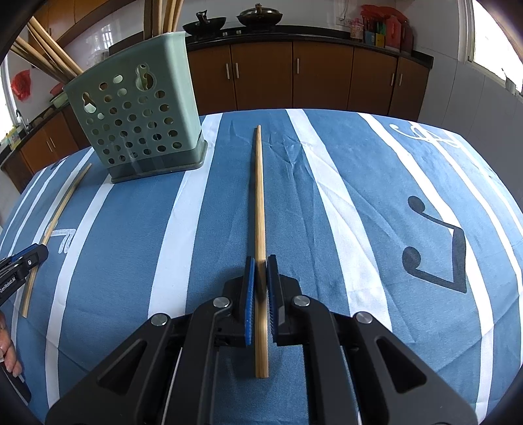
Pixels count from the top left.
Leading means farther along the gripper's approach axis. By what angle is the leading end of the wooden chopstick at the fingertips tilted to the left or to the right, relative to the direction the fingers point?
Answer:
1 degree to the left
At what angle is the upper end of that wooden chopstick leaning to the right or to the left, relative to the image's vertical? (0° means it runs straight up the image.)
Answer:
1 degree to the left
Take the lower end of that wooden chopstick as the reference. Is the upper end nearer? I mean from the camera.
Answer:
no
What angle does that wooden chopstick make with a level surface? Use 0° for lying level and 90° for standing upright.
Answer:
0 degrees
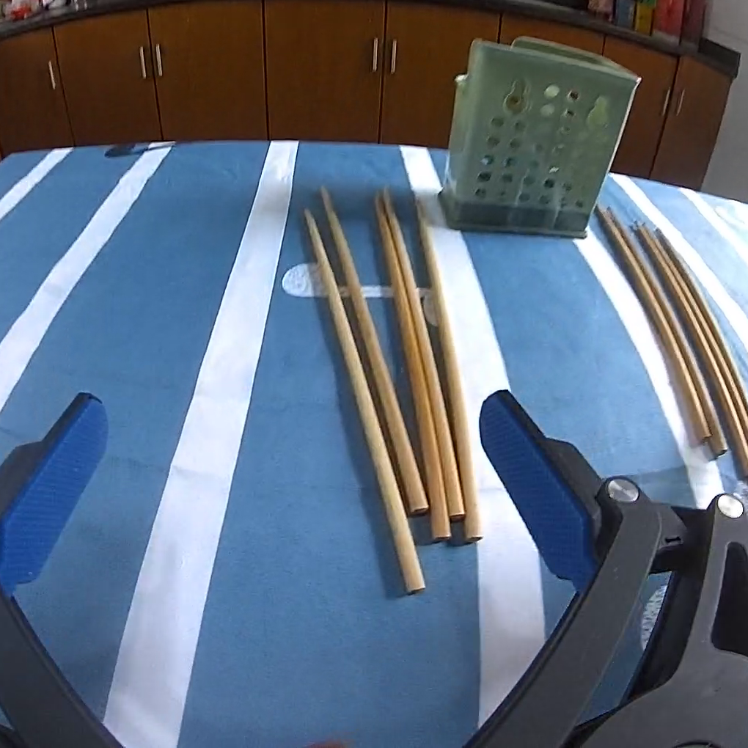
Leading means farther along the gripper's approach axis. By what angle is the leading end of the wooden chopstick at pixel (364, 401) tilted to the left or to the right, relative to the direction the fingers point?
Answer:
8 degrees to the left
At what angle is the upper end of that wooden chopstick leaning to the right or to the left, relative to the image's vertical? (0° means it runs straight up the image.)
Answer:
16 degrees to the left
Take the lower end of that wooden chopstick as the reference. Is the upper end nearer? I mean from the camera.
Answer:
no
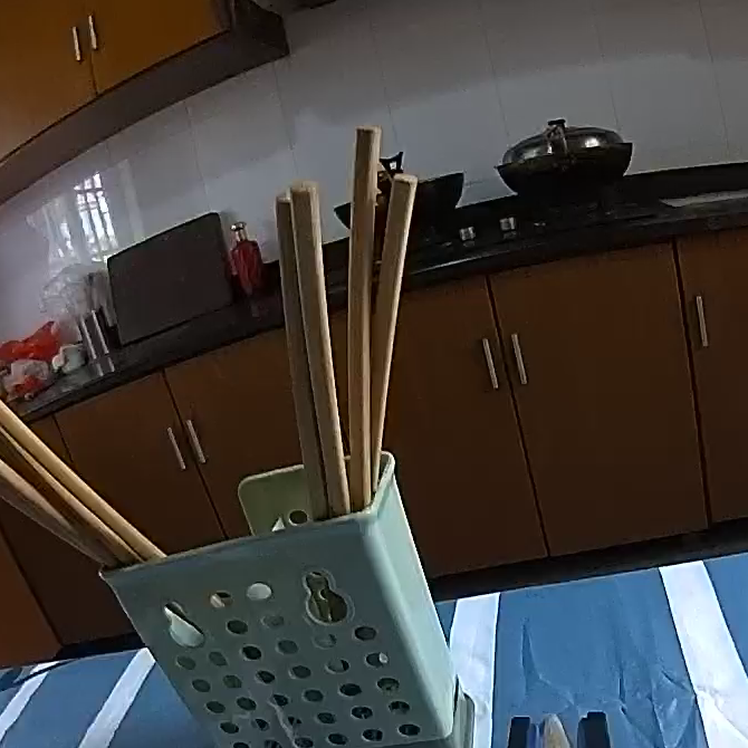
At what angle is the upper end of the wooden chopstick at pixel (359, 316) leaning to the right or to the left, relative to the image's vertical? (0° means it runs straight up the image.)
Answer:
1 degree to the right
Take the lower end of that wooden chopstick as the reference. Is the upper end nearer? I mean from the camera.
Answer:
yes
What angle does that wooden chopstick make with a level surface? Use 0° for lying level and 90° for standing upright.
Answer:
69 degrees
